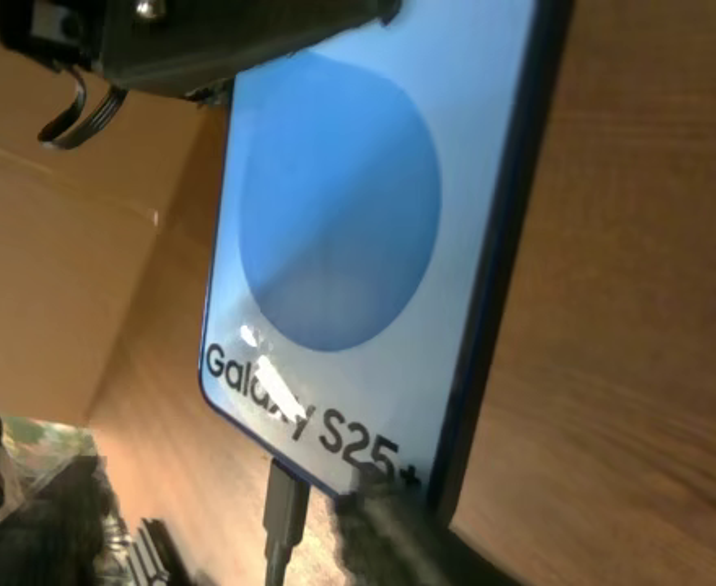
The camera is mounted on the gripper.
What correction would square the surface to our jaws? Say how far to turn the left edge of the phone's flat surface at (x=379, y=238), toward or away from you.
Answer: Turn it toward me by 54 degrees.
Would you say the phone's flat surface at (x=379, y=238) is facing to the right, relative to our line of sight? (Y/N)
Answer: N
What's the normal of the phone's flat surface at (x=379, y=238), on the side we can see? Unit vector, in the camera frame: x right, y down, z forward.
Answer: [-0.65, -0.01, -0.76]
